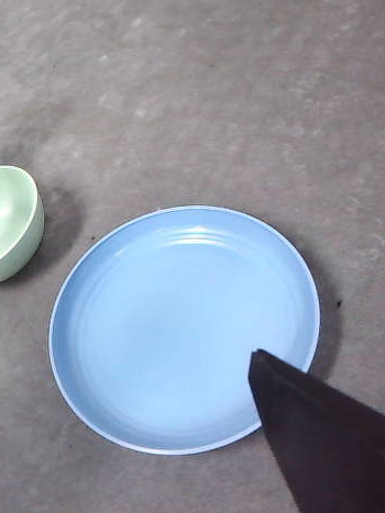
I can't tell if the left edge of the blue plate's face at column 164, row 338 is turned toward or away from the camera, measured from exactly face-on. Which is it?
Away.
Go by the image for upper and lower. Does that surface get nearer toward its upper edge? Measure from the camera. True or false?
False.
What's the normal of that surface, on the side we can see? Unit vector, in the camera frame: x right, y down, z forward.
x=-0.19, y=-0.53, z=-0.83
